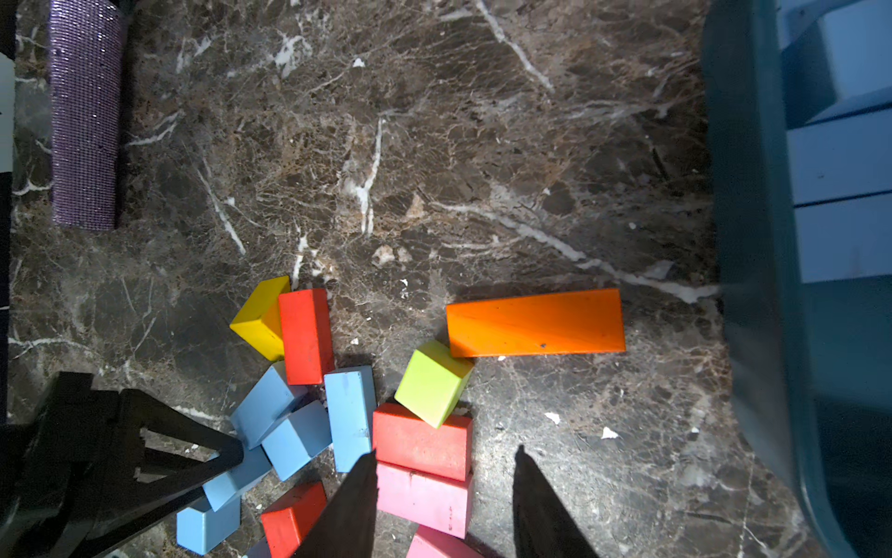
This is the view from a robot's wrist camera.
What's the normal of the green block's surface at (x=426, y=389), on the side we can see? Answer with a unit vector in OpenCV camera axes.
x=-0.32, y=-0.01, z=-0.95
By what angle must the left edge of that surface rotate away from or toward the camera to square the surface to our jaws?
Turn it 19 degrees toward the camera
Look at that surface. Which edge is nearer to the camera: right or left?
Right
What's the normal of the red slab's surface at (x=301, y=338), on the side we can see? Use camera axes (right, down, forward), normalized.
x=-0.30, y=-0.01, z=-0.95
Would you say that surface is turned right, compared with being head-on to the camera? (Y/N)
N
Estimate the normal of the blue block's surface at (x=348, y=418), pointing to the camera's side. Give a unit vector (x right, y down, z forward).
x=-0.30, y=0.02, z=-0.95
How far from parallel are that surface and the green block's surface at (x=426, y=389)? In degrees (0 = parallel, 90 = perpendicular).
2 degrees
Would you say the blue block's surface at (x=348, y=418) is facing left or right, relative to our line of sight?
Left
